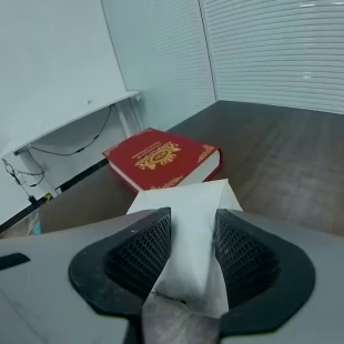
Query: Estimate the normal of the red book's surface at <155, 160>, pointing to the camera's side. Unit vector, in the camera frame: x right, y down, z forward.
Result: x=-0.26, y=-0.75, z=-0.61
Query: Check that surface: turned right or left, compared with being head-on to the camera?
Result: left
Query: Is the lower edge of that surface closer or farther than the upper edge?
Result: closer
